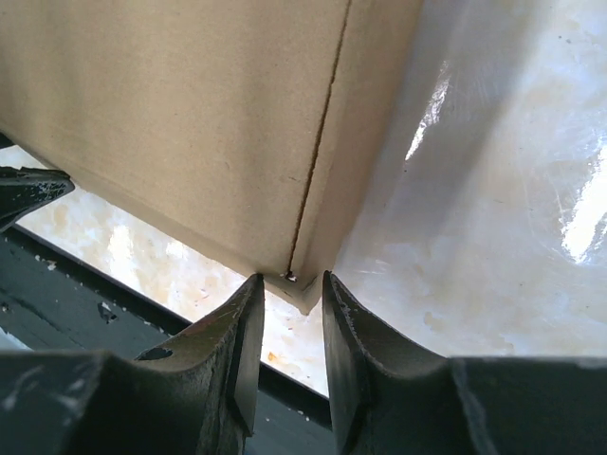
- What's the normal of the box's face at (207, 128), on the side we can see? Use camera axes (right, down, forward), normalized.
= [-0.45, 0.38, -0.81]
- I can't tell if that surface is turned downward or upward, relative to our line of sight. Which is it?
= Downward
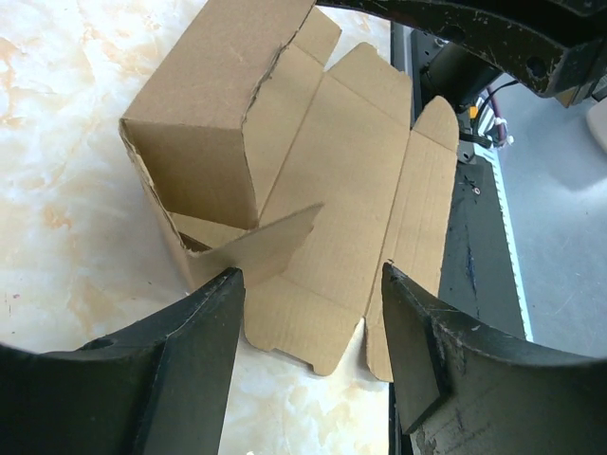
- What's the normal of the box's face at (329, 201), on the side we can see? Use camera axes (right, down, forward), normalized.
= [0.43, -0.40, -0.81]
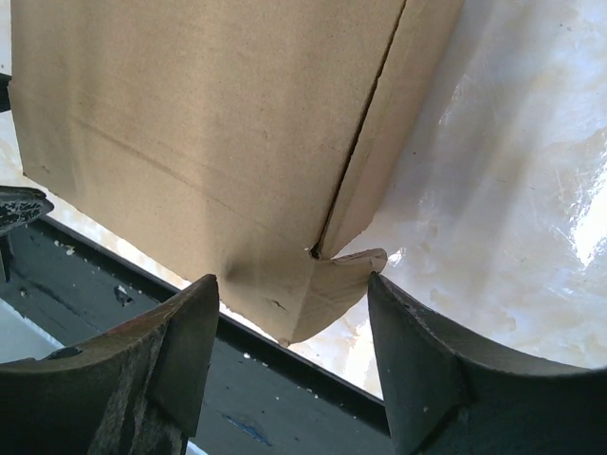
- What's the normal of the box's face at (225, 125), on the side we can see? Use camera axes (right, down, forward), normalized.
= [-0.47, 0.28, -0.84]
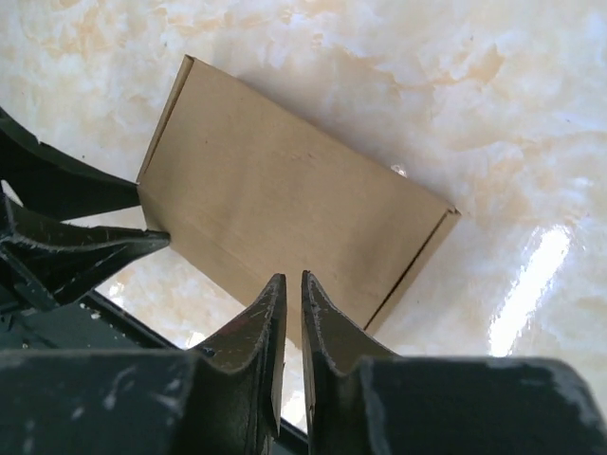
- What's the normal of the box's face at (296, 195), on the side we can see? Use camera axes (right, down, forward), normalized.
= [-0.35, 0.03, -0.94]
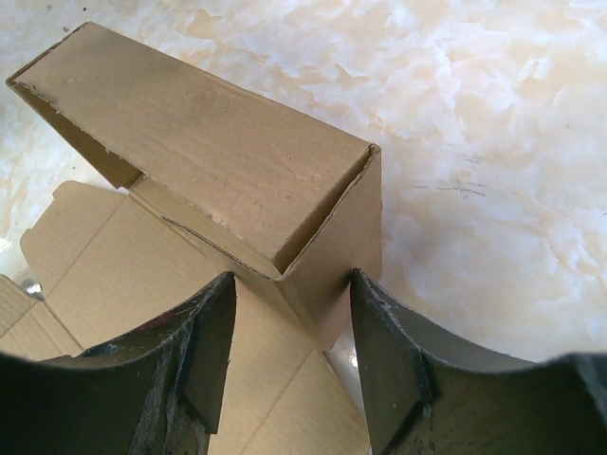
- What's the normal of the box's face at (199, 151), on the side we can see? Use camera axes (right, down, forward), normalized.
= [-0.18, -0.51, -0.84]
